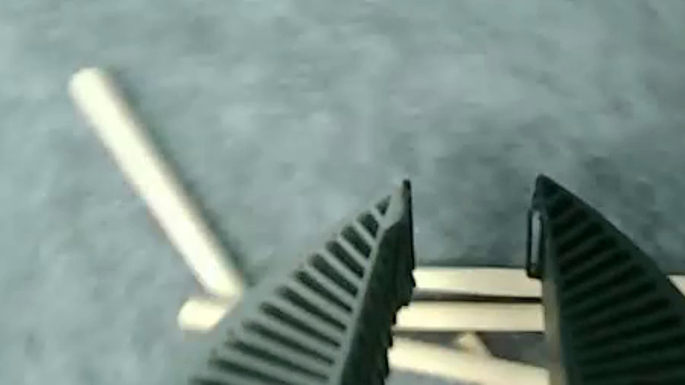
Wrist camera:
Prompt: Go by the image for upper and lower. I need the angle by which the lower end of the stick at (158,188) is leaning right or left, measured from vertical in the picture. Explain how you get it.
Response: Ends: lower (230,299); upper (82,70)
Result: 33° right

